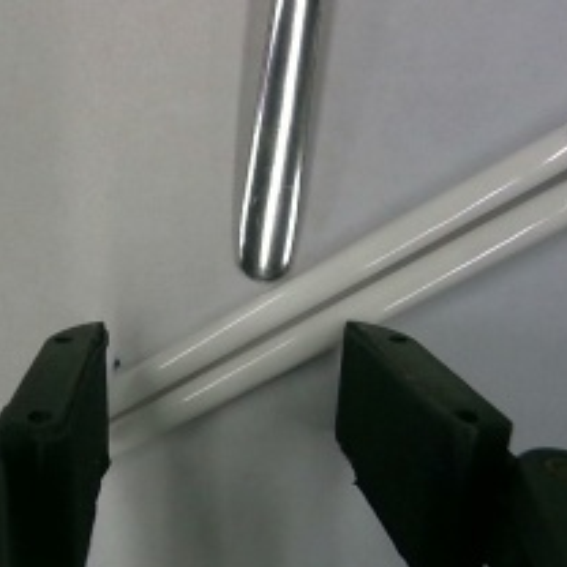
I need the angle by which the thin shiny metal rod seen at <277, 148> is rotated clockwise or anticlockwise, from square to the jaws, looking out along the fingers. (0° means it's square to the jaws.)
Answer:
7 degrees clockwise
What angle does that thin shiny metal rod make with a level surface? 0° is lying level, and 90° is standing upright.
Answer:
1 degree
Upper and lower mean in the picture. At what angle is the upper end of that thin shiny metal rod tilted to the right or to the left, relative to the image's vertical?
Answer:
7 degrees right
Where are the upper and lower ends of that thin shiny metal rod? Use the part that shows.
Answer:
<295, 0> and <262, 279>
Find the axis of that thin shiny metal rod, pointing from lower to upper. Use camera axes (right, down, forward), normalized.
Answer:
x=0.12, y=-0.99, z=0.02
